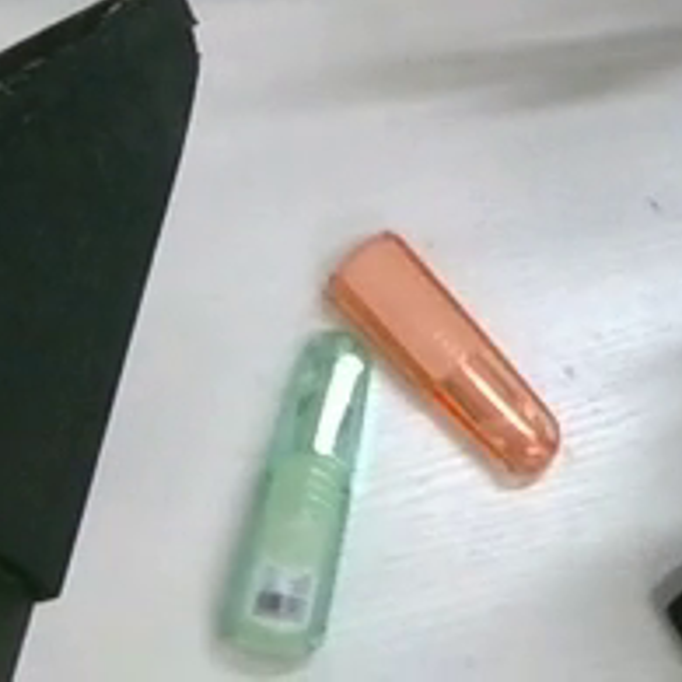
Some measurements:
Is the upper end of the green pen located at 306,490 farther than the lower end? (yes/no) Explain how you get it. Ends: upper 343,334; lower 264,660
Axis, lower to upper (right, down, forward): [0.20, -0.90, 0.40]
Result: yes
